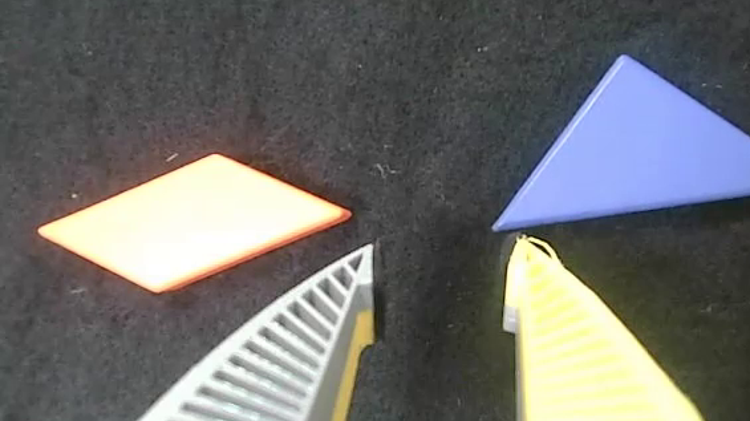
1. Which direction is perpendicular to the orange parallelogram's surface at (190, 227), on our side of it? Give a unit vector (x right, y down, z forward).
[-0.23, -0.15, -0.96]
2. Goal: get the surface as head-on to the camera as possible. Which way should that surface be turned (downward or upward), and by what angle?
turn it downward by 9°
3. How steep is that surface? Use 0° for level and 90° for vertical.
8°
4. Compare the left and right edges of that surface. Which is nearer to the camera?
the right edge
